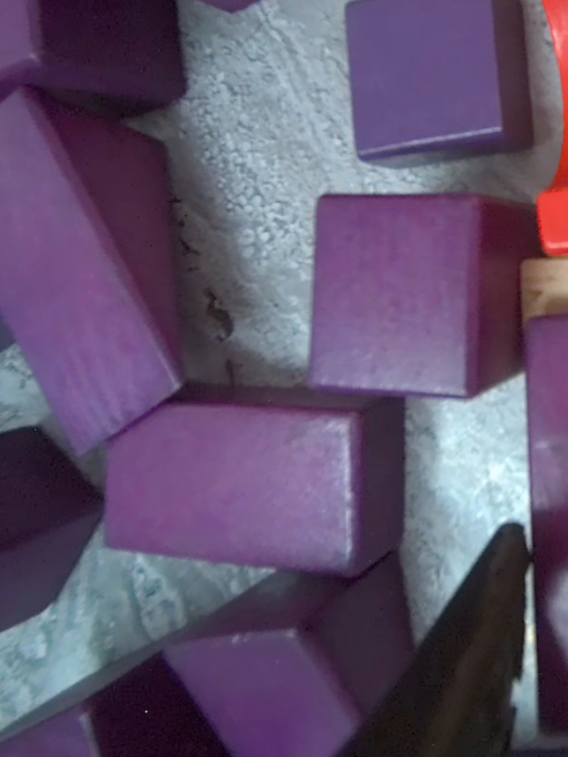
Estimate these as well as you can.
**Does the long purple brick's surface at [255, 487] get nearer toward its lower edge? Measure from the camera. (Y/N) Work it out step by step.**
Normal (right, down, forward): x=-0.67, y=0.15, z=-0.73
Result: N

